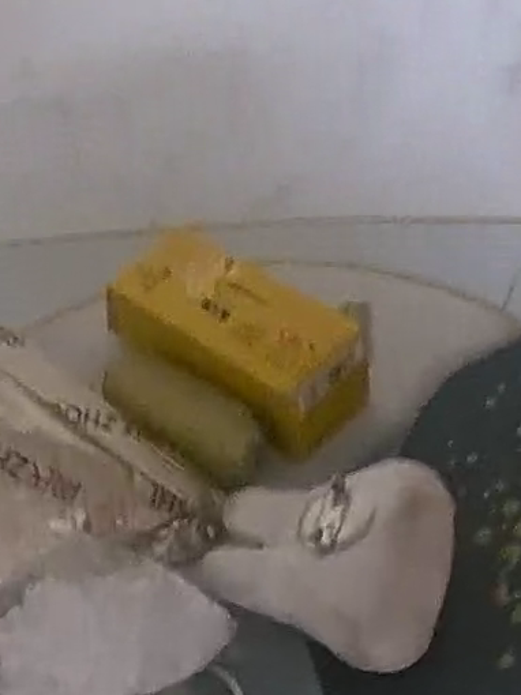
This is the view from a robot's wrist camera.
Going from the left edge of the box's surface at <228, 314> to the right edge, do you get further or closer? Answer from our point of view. Closer.
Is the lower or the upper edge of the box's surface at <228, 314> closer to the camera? Lower.
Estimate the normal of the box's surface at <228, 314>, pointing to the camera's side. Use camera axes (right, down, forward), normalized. [-0.14, -0.67, -0.73]
